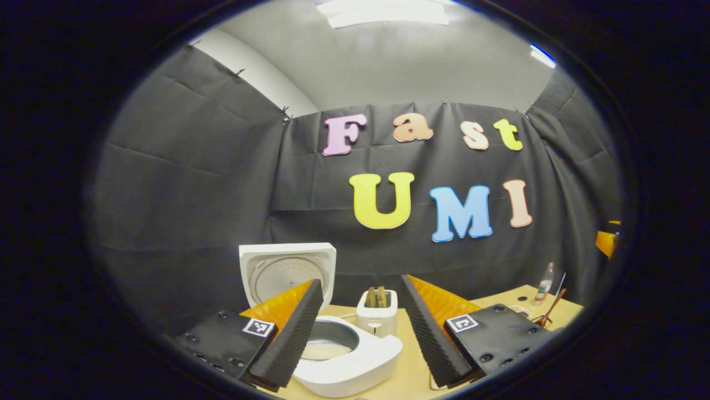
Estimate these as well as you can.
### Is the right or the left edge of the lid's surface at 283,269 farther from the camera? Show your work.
Normal (right, down, forward): (0.60, 0.16, -0.79)
Result: Right

